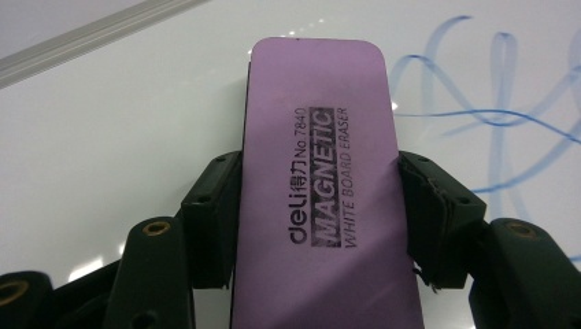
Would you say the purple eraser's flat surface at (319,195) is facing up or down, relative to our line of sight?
up

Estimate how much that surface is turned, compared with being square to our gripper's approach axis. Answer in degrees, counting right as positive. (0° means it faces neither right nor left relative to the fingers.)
3

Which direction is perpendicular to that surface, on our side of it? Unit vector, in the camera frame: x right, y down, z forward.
[0.05, -0.36, -0.93]

